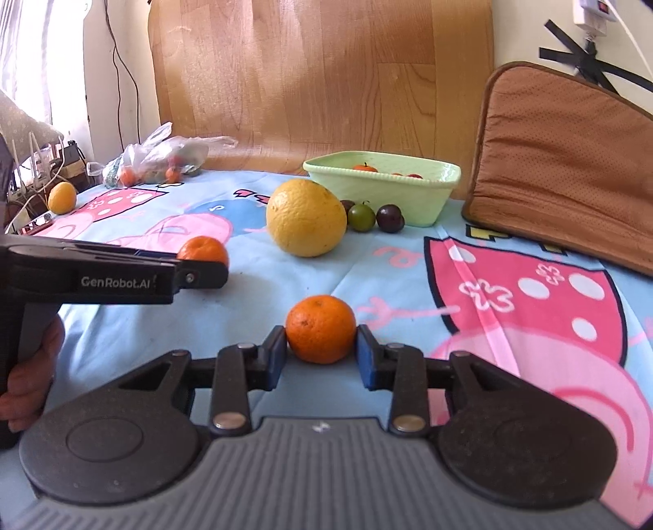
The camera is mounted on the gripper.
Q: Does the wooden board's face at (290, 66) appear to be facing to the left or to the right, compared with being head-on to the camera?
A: Left
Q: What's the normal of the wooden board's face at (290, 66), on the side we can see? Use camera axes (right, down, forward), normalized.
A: [-0.46, 0.53, -0.71]
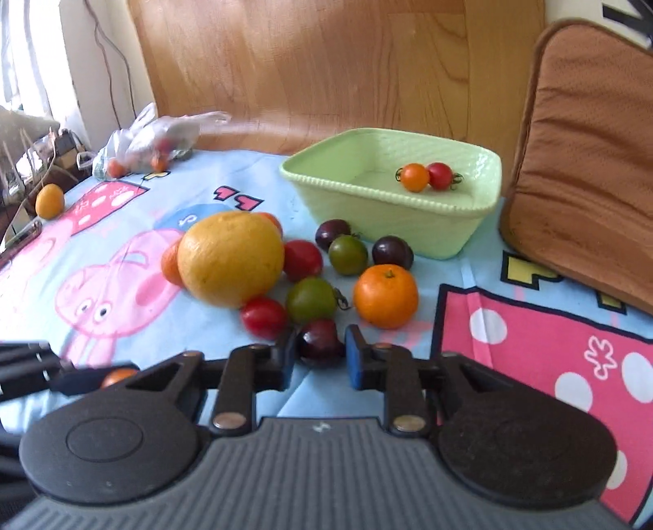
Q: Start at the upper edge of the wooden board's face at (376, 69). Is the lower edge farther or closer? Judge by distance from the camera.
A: Farther
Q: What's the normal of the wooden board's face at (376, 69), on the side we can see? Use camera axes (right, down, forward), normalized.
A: [-0.50, 0.67, -0.55]
